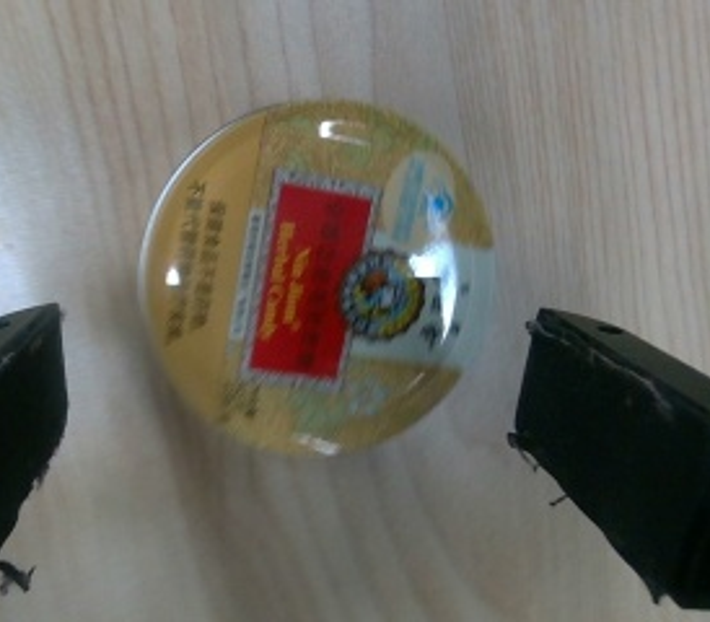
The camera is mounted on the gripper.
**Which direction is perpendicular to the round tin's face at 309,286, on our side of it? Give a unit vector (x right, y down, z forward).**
x=0.33, y=0.20, z=-0.92

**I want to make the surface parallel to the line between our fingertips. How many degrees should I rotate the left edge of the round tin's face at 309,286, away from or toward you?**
turn it away from me by 7°

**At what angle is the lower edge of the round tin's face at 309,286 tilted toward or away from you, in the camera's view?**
away by 9°

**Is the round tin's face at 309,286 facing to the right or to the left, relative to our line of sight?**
right

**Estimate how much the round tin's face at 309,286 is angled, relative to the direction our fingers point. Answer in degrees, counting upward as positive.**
7

